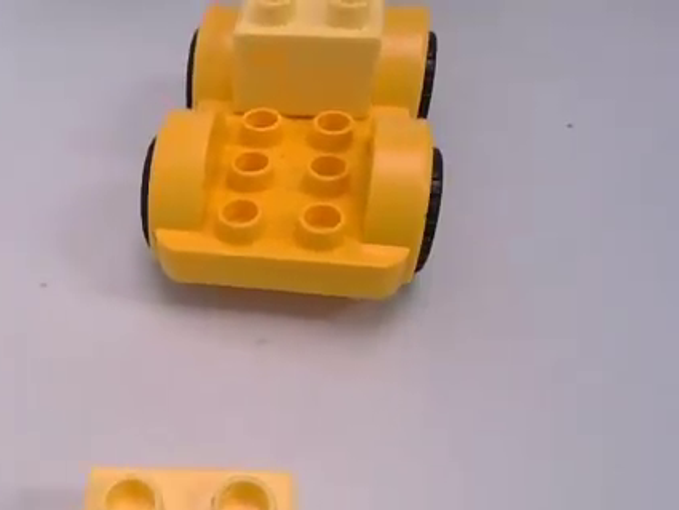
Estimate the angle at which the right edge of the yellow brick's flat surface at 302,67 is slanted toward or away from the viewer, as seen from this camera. Toward by 5 degrees
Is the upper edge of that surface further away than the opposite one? No
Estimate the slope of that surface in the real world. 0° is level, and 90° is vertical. 82 degrees
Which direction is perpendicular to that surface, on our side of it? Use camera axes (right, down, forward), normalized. (-0.04, 0.57, -0.82)
